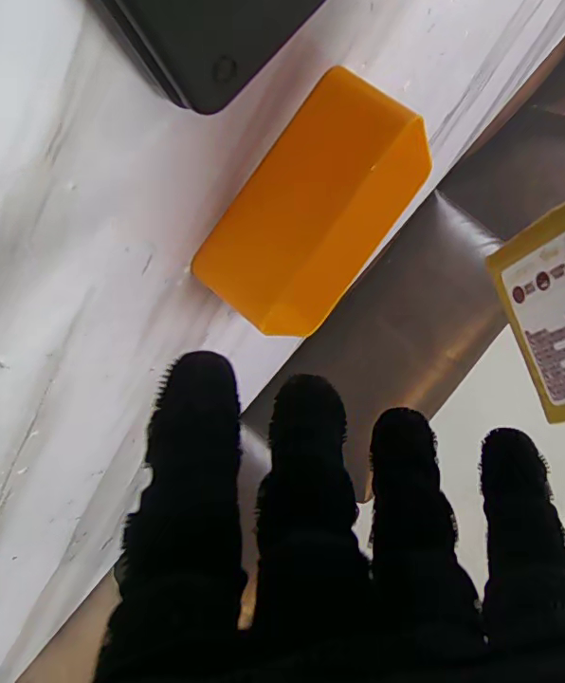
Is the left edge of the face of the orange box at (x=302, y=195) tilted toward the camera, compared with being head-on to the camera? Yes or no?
No.

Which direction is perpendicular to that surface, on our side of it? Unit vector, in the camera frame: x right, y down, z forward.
x=-0.36, y=-0.03, z=-0.93

